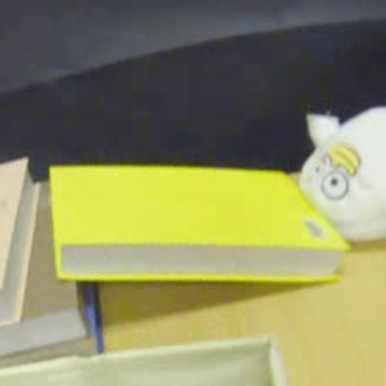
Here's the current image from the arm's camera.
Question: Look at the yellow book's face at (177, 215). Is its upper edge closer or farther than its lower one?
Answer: Farther.

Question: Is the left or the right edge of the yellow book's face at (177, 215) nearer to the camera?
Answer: The left edge.

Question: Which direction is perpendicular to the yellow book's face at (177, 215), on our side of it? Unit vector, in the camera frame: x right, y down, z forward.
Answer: [0.13, -0.88, -0.46]

